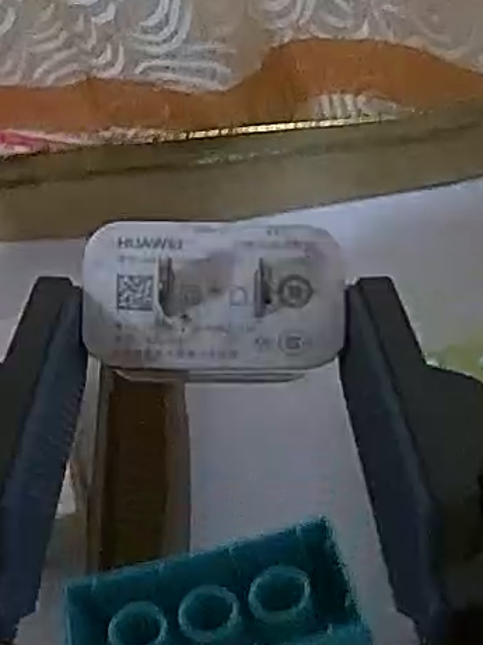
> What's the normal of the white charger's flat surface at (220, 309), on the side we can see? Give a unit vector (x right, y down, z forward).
(-0.11, -0.14, -0.98)
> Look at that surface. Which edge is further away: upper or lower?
Upper.
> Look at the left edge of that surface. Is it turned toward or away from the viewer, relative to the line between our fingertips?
Away.
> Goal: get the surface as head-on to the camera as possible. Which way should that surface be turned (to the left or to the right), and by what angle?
Turn it 8° right.
